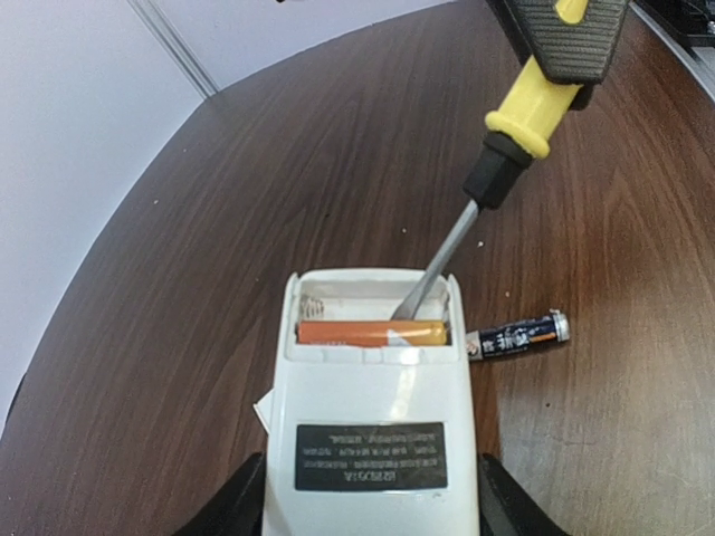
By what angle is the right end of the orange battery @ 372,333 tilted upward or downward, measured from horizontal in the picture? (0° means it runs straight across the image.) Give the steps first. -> Ends: right 446,332; left 298,332
Result: 0 degrees
